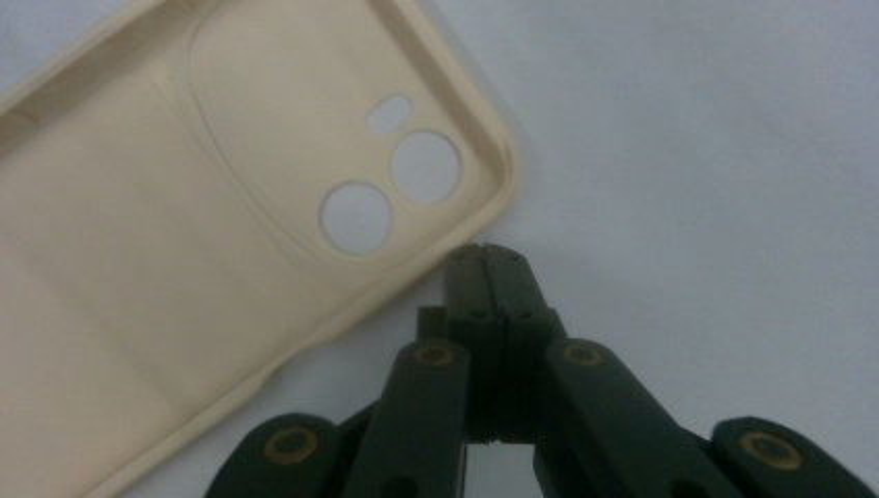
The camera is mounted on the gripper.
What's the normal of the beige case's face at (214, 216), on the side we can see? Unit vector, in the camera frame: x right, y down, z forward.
[0.07, 0.08, -0.99]
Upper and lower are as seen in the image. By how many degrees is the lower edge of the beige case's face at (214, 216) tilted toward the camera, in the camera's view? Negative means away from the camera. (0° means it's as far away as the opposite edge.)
-1
